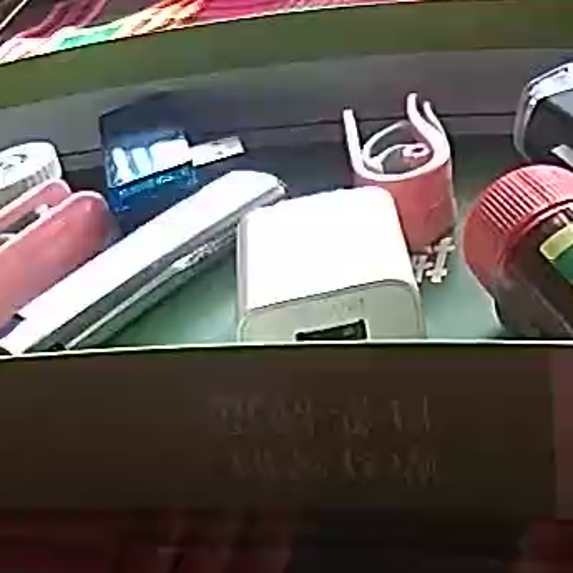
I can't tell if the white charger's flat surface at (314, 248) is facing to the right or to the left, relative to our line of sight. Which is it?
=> Left.
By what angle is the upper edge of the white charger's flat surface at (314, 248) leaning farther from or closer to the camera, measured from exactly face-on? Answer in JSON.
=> {"direction": "farther", "degrees": 61}
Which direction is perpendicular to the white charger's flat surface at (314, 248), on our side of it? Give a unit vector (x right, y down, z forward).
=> x=-0.17, y=-0.84, z=-0.51
